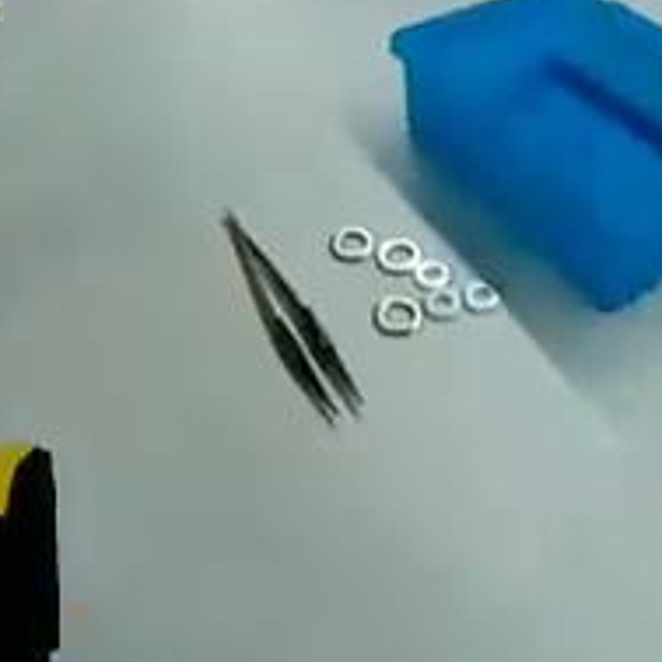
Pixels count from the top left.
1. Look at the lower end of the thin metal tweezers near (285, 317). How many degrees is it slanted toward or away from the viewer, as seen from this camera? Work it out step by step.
Ends: lower (350, 420); upper (225, 212)
Axis, upper to lower (right, down, forward): (0.44, 0.67, -0.60)
Result: 41° toward
